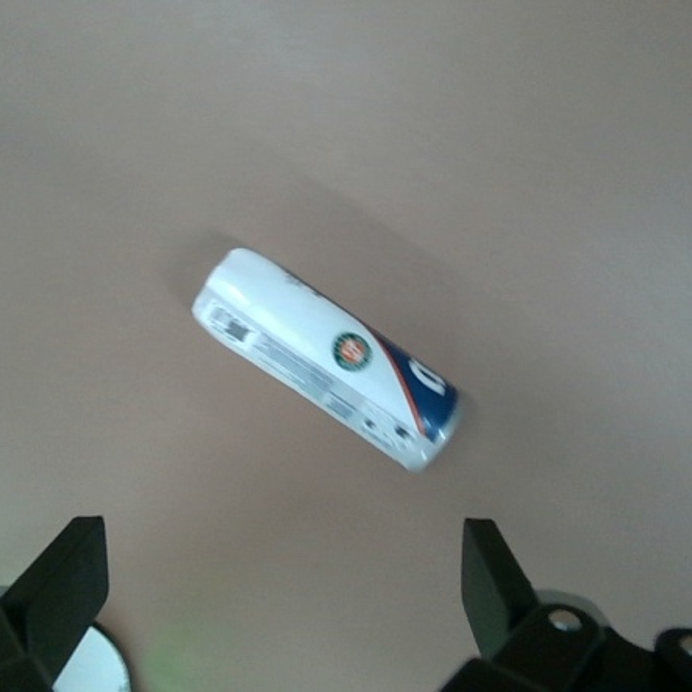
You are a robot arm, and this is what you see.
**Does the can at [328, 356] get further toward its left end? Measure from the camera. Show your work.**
Ends: left [211, 273]; right [447, 441]
Axis, right to left (right, down, forward): [-0.80, -0.57, -0.19]
Result: No

